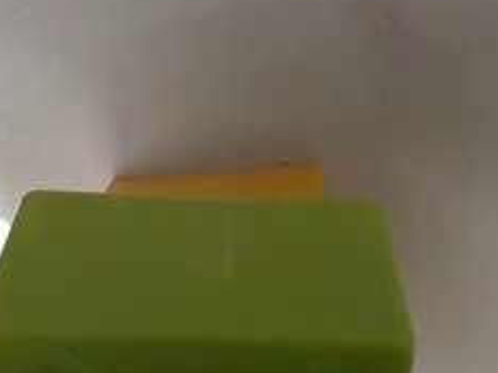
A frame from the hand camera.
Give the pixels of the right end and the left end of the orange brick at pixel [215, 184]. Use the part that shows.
[324, 182] and [106, 187]
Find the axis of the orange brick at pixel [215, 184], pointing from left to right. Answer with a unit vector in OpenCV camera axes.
[0.98, -0.02, -0.19]
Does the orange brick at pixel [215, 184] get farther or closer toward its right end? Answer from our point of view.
Closer
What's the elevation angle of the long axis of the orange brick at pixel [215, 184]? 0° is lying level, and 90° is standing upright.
6°
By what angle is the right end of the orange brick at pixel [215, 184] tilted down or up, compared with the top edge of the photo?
Up by 1°
